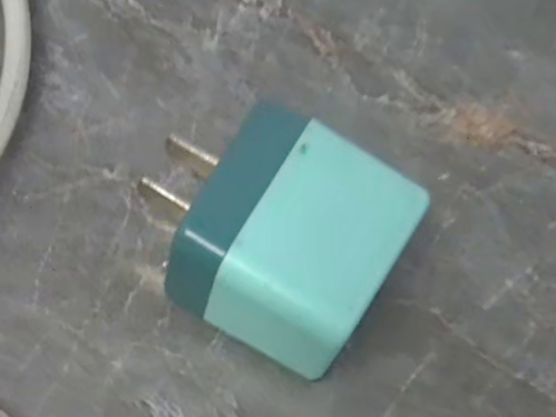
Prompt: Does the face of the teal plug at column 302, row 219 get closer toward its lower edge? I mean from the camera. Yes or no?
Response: yes

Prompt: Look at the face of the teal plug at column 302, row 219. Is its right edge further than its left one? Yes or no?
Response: yes

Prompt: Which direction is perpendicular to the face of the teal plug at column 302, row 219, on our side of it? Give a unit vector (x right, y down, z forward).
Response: [0.23, -0.53, -0.81]

